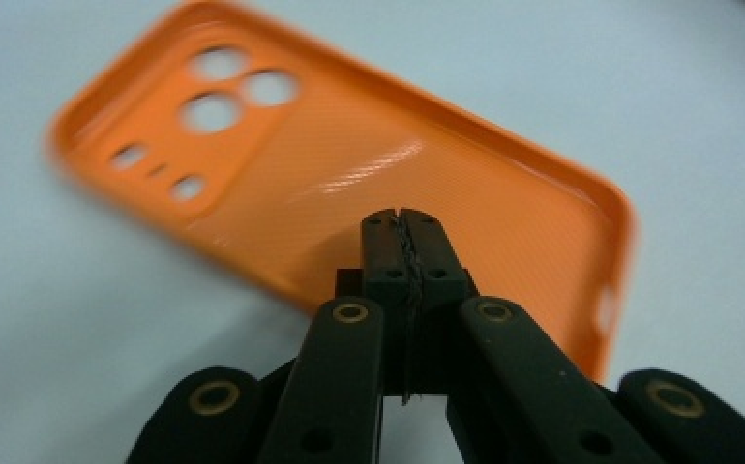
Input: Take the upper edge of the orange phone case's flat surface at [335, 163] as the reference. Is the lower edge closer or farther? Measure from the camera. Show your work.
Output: Normal (right, down, forward): [0.15, -0.42, -0.90]
Result: closer
